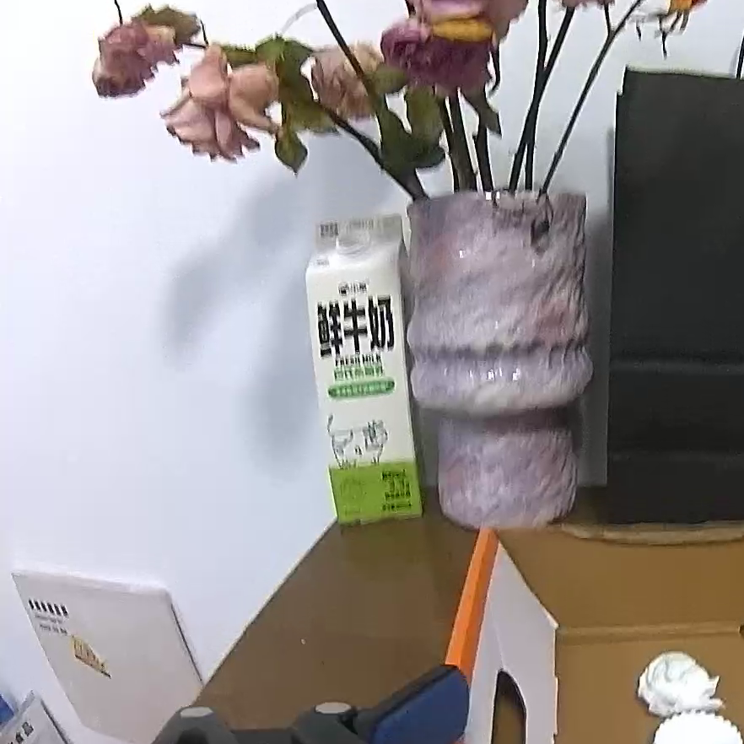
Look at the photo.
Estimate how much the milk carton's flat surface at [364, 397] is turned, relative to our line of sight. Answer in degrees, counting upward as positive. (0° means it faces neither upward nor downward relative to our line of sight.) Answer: -14
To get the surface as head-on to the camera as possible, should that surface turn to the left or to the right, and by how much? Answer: Turn it 10 degrees right.
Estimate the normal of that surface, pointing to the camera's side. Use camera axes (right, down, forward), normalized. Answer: (-0.15, 0.20, -0.97)
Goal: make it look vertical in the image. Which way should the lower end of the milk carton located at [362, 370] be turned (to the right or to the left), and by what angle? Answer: Turn it 4 degrees left.
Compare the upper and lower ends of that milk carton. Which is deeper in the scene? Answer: Lower.
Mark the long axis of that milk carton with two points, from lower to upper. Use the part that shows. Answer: [378, 521] and [357, 219]
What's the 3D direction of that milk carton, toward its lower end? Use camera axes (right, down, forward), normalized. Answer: (0.09, 0.98, 0.18)
